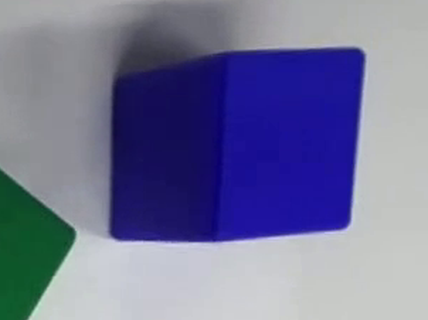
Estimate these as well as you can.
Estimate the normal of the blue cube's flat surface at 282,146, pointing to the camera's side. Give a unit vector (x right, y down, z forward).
[0.66, 0.01, -0.75]
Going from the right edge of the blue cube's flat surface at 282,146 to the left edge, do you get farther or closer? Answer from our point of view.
Closer.
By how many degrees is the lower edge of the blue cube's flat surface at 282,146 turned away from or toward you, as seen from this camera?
1 degree away.
